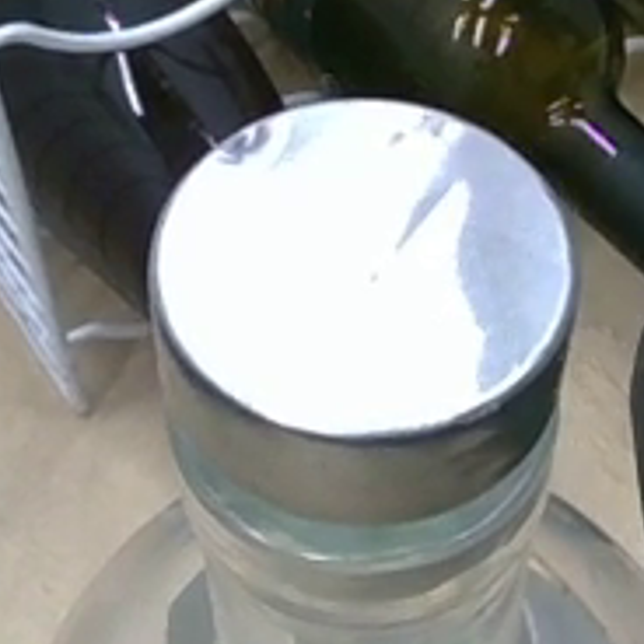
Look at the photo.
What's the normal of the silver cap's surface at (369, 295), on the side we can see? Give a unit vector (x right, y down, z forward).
x=-0.02, y=-0.54, z=-0.84
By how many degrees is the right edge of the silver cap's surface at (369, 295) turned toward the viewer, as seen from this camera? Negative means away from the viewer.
0
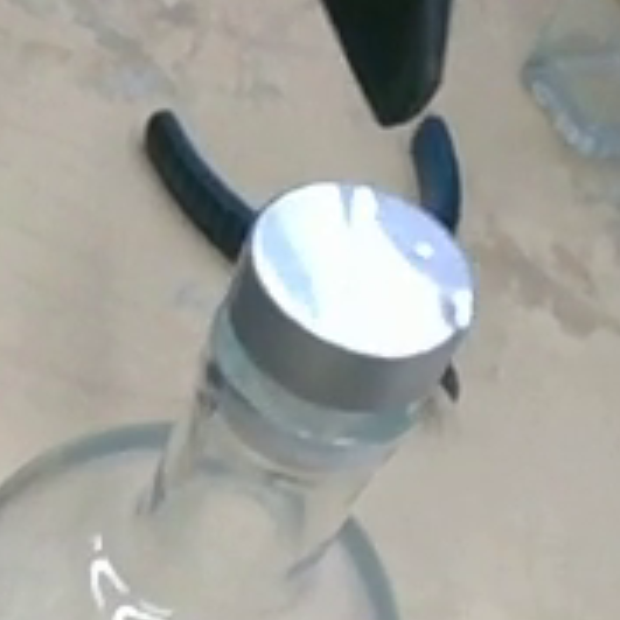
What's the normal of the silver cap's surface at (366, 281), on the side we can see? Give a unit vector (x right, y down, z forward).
x=0.29, y=-0.67, z=-0.68
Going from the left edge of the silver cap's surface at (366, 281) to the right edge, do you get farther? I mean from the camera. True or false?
true
